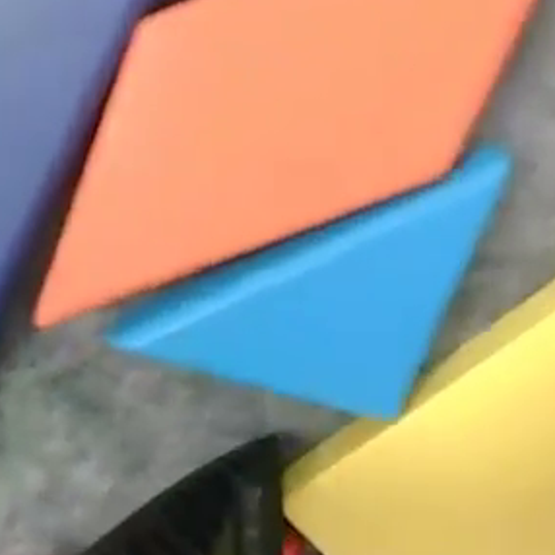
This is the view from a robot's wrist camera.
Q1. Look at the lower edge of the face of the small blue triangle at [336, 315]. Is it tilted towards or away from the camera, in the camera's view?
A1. Away

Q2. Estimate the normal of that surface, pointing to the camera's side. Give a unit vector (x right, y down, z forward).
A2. (0.05, 0.37, -0.93)

